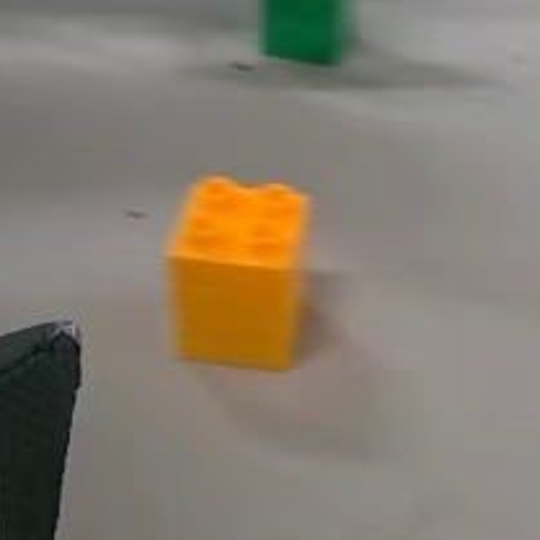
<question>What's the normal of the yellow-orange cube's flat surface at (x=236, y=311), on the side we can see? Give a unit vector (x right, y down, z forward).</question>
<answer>x=-0.16, y=0.65, z=-0.74</answer>
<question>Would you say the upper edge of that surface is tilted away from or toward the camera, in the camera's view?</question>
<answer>Toward the camera.</answer>
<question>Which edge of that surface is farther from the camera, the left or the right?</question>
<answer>The left edge.</answer>
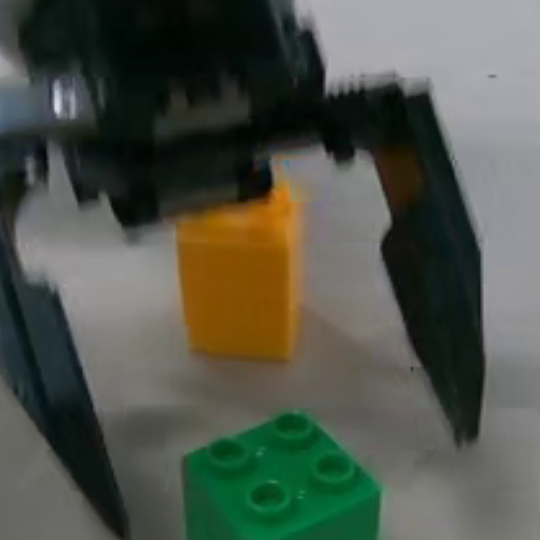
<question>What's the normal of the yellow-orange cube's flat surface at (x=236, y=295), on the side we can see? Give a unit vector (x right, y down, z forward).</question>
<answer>x=-0.10, y=0.53, z=-0.84</answer>
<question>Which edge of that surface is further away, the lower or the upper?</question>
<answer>The lower edge.</answer>
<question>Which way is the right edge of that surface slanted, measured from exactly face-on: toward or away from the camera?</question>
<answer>Toward the camera.</answer>
